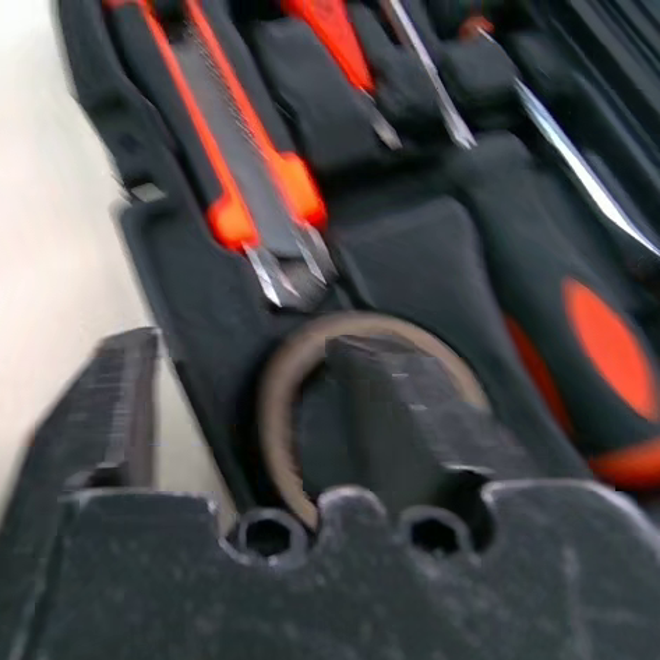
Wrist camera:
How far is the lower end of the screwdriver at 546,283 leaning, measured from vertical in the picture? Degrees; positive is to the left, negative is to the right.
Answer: -28
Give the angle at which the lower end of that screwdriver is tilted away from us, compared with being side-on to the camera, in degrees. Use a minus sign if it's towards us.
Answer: -14
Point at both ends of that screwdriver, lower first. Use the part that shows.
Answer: 652,487 and 451,102
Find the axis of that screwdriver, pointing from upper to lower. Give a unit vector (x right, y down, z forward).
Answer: (0.32, 0.91, -0.28)
